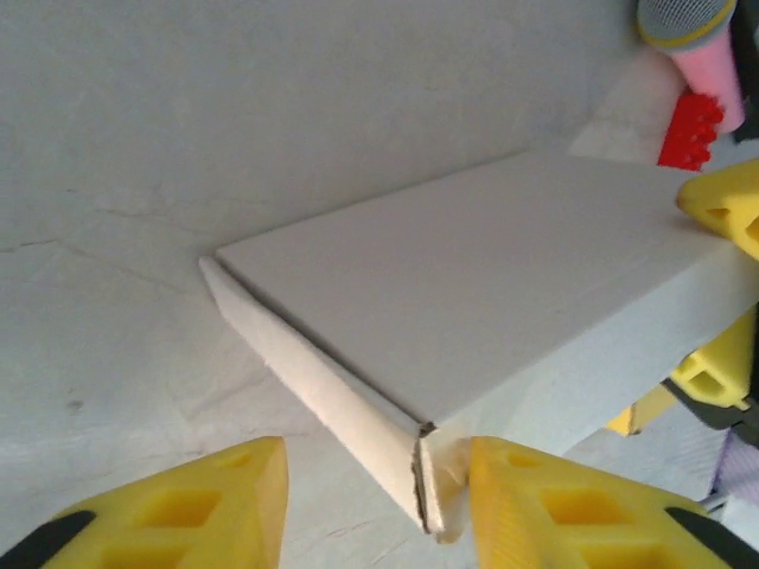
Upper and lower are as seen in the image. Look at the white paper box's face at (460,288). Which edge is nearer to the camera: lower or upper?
Lower.
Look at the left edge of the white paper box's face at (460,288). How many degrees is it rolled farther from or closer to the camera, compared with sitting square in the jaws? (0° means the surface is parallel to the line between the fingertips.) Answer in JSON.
{"direction": "farther", "degrees": 5}
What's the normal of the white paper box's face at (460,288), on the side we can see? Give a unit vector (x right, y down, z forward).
x=-0.09, y=-0.88, z=-0.47
